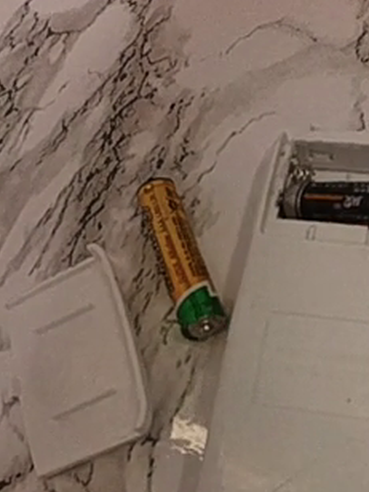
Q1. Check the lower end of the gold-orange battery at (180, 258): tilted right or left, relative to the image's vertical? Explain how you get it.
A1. Ends: lower (208, 337); upper (154, 179)
Result: Right

